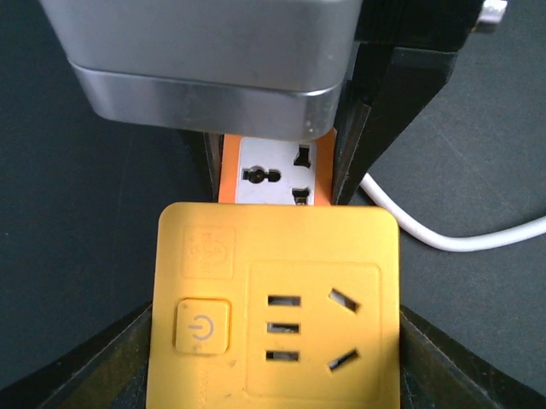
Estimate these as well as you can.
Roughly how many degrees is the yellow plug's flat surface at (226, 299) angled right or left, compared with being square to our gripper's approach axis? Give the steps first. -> Normal (right, down, forward): [0.01, -0.16, -0.99]
Fingers: [0.02, -0.42, 0.91]
Result: 2° right.
